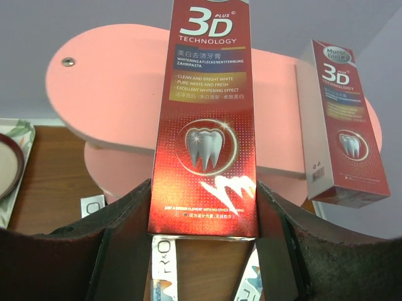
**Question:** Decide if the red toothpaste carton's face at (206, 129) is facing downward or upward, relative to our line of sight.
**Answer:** Upward

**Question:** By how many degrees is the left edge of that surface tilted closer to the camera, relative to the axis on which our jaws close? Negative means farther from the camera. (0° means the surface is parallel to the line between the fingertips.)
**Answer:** 3

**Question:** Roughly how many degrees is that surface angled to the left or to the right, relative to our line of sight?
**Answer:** 3° to the right

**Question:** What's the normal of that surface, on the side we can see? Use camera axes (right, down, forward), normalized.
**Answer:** (0.03, -0.36, -0.93)

